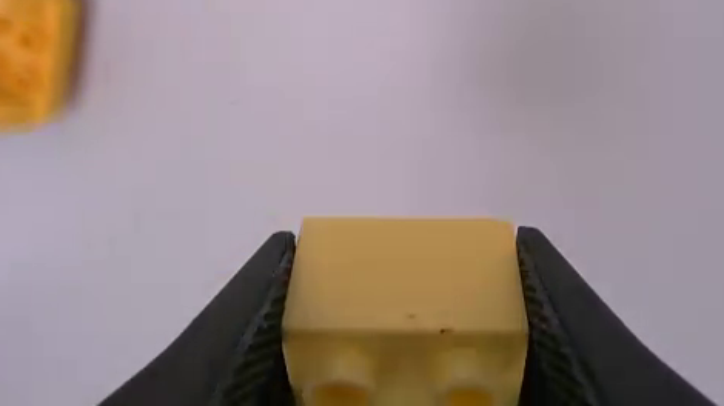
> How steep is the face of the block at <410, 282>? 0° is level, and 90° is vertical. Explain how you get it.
Normal (right, down, forward): x=-0.03, y=-0.69, z=-0.72
Up: x=-0.27, y=0.46, z=-0.85
Result: 72 deg.
